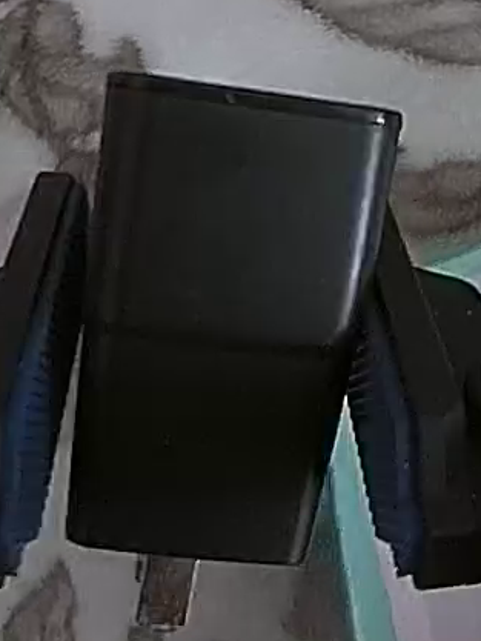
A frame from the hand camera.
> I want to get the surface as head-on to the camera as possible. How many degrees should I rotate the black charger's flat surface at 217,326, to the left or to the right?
Turn it 3° right
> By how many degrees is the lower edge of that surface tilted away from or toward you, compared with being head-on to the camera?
20° away
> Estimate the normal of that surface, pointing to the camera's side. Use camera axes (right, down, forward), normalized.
x=-0.02, y=0.34, z=-0.94
